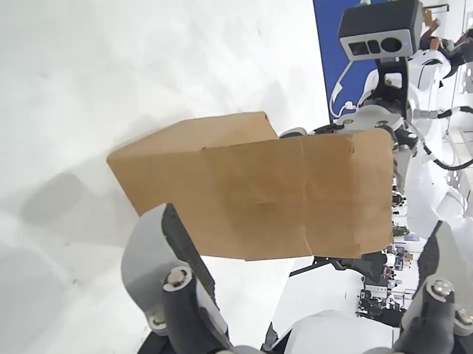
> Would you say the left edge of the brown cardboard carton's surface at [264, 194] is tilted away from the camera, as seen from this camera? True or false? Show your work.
Normal (right, down, forward): x=-0.43, y=0.40, z=-0.81
Result: True
